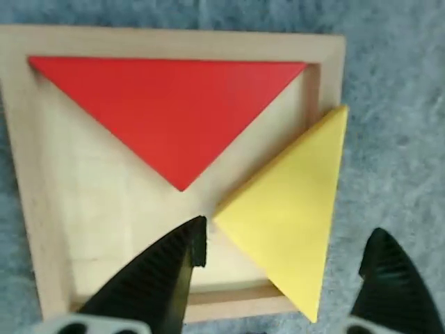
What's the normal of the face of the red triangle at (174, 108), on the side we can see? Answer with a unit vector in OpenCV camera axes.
x=0.14, y=0.26, z=-0.95
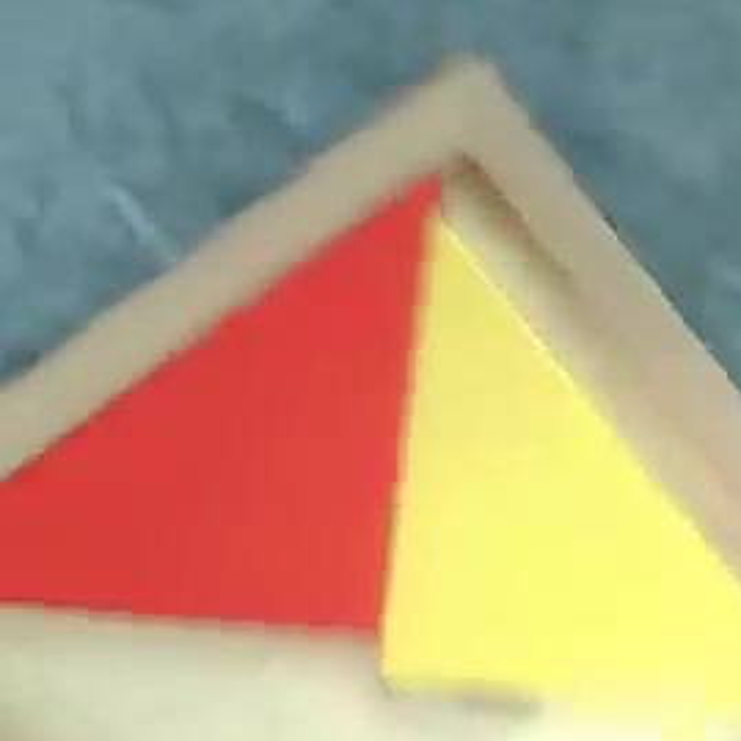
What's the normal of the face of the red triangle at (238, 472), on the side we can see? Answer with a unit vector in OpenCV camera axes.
x=-0.27, y=-0.05, z=-0.96
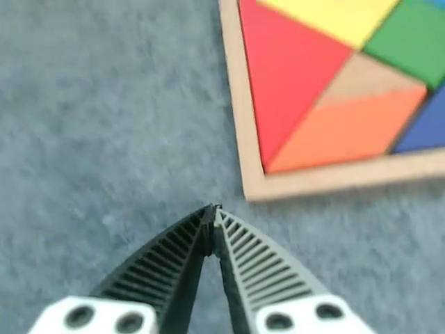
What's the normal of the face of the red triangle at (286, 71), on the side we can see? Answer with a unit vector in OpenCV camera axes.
x=-0.24, y=-0.23, z=-0.94
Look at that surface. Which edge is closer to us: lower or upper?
Lower
